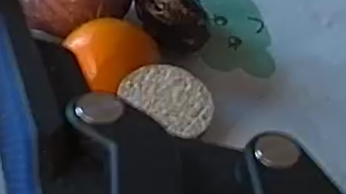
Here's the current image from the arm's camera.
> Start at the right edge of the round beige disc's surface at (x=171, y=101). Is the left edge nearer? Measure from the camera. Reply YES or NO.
YES
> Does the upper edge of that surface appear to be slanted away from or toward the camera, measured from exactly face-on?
Away
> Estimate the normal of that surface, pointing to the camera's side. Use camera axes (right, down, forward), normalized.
x=0.29, y=-0.64, z=-0.71
